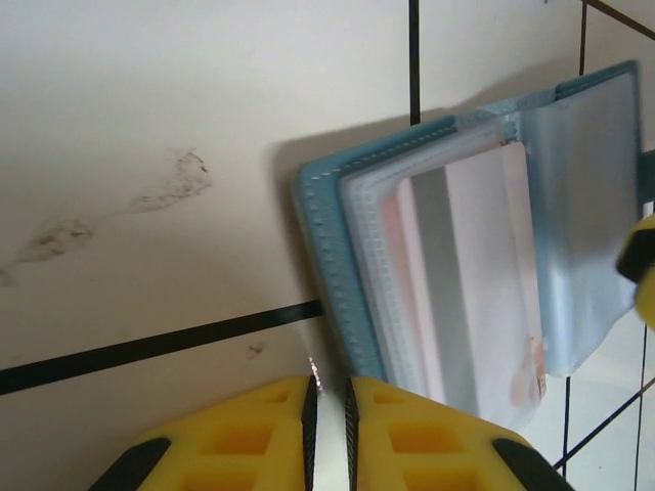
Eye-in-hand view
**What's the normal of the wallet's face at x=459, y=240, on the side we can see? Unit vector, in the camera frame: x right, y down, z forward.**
(0.53, 0.06, -0.84)

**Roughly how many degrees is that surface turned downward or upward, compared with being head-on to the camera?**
5° down

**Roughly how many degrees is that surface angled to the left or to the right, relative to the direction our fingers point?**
34° right

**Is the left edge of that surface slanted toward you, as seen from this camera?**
Yep

